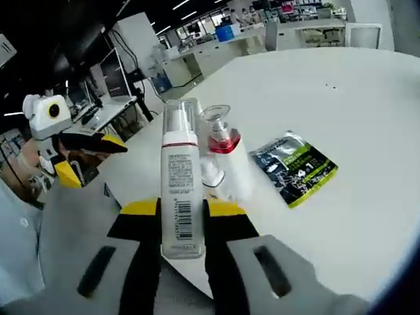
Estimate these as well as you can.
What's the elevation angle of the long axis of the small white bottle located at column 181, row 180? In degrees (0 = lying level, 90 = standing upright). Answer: 29°
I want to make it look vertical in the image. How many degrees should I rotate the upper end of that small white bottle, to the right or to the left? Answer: Turn it 2° right
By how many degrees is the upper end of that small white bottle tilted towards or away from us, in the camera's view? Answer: 15° away
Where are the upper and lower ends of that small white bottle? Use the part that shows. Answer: column 179, row 100 and column 184, row 258
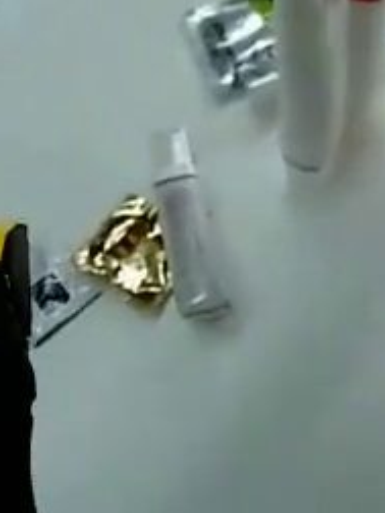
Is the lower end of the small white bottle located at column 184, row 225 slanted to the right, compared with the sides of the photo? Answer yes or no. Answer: Yes
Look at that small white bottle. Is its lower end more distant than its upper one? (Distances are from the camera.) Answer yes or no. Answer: No
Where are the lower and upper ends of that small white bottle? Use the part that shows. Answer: column 204, row 318 and column 167, row 131
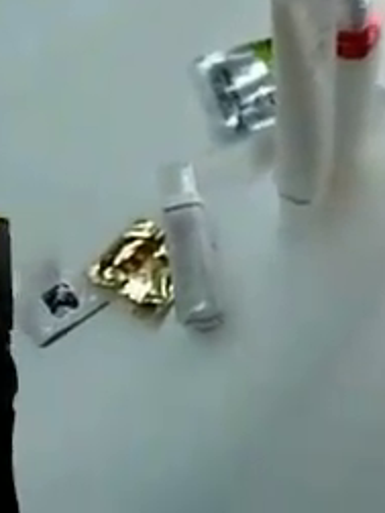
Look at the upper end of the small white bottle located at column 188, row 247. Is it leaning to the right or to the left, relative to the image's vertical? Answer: Left
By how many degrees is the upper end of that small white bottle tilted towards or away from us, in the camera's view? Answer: 31° away
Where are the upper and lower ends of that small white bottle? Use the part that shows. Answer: column 176, row 164 and column 202, row 329
